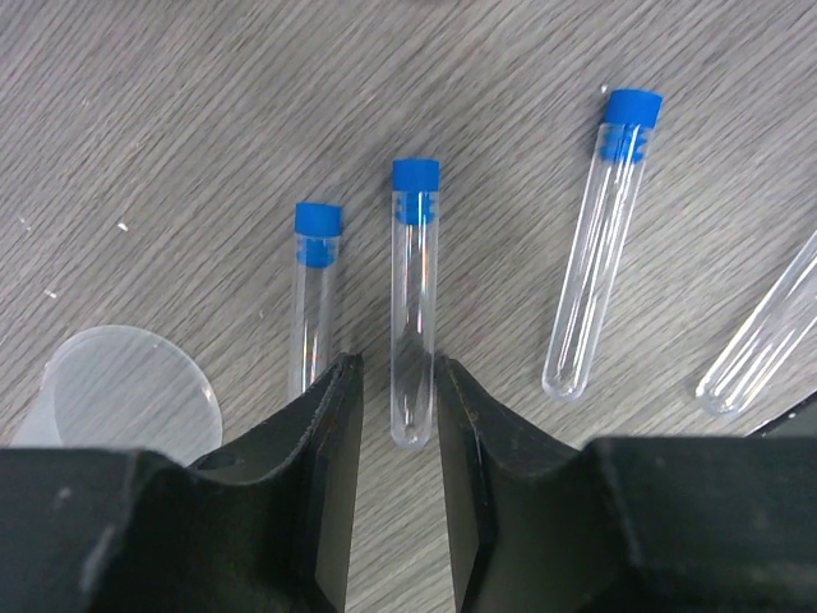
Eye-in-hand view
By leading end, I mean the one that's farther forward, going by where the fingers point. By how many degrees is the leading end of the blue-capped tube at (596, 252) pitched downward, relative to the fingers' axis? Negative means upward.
-56
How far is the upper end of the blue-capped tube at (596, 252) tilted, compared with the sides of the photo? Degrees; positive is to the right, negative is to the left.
13
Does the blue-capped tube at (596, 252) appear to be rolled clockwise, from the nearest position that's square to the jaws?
yes
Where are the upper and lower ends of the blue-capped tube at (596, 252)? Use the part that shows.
(633, 89) and (561, 400)
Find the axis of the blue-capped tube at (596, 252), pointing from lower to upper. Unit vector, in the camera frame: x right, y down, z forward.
(0.13, -0.95, -0.28)
